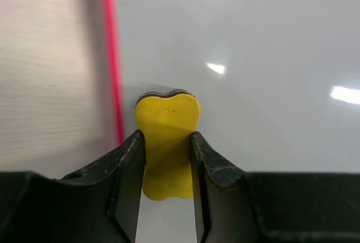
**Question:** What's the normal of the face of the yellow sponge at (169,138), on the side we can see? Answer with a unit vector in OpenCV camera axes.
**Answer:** x=0.13, y=0.41, z=-0.90

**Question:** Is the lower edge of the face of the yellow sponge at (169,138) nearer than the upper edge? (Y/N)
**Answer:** N

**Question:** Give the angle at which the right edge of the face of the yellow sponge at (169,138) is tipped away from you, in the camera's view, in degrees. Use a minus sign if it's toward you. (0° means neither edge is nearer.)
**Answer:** 5

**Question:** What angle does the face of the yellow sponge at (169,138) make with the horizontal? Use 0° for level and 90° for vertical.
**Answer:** 38 deg

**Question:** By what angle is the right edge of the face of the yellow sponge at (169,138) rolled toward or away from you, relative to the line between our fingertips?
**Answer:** Away by 7 deg

